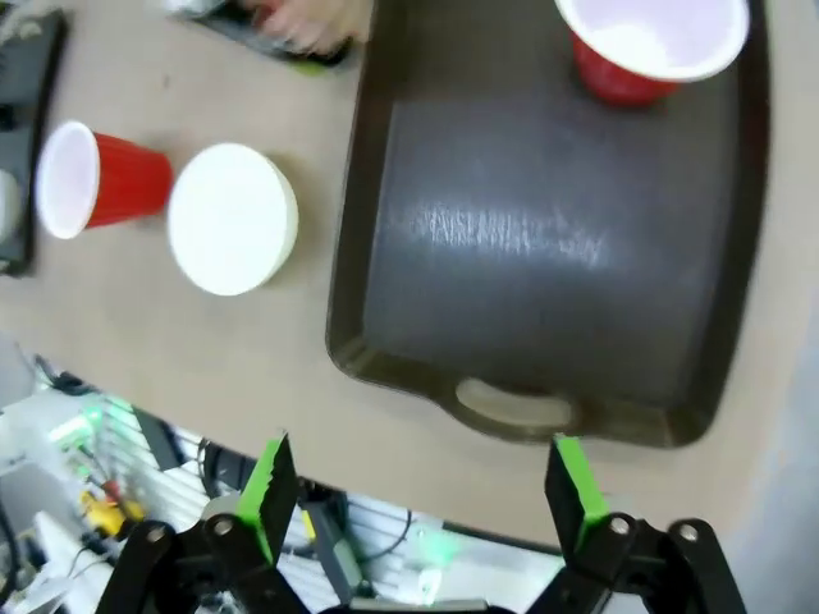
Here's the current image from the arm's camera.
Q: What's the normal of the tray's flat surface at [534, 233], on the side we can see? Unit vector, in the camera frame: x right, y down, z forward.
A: (-0.30, 0.16, -0.94)
